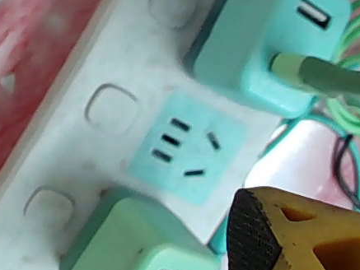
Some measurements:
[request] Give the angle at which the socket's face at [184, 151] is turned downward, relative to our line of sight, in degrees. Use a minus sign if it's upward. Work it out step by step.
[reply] Normal (right, down, forward): [0.28, 0.22, -0.93]
Result: 15
